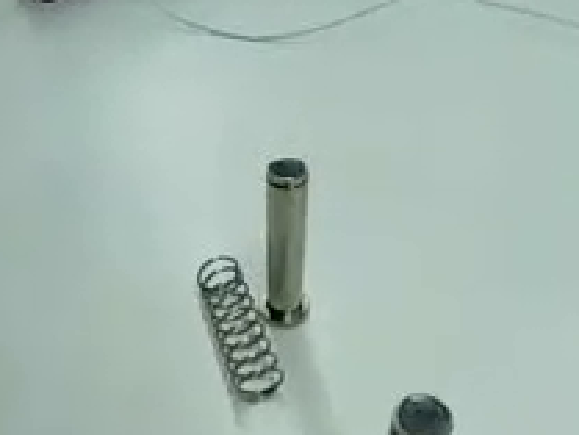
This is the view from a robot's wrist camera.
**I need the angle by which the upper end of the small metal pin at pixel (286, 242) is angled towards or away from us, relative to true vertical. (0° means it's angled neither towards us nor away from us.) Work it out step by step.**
Ends: upper (286, 159); lower (286, 325)
Axis, lower to upper (right, down, forward): [0.00, -0.76, -0.65]
Up: [0.02, -0.78, -0.63]
Result: Towards us by 2°

